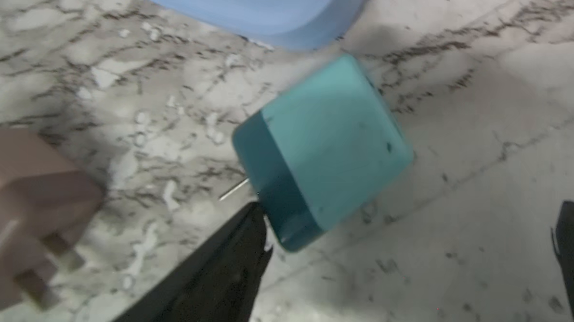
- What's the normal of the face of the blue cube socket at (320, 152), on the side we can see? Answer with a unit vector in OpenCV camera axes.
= (-0.36, 0.08, -0.93)
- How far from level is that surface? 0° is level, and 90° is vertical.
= 4°.
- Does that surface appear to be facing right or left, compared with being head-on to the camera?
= Left.
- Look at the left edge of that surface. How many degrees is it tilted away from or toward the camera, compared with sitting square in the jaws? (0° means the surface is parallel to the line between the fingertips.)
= 1° away from the camera.
